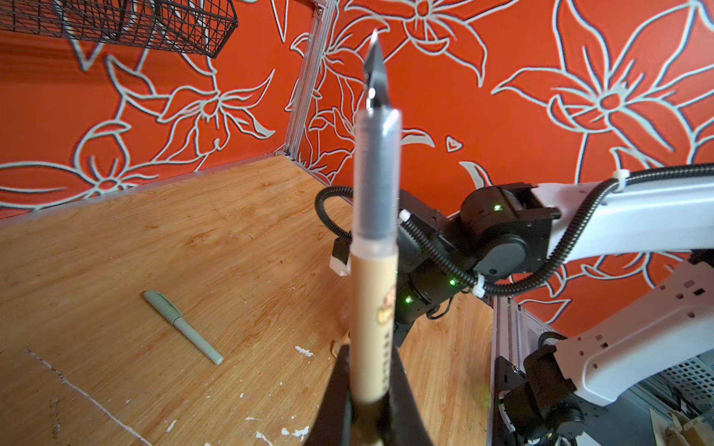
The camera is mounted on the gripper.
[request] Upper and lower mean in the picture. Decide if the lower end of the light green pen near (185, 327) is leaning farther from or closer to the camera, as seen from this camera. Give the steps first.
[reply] Ends: lower (220, 363); upper (147, 289)
Axis, upper to lower (right, down, forward): [0.80, 0.57, -0.17]
Result: Closer.
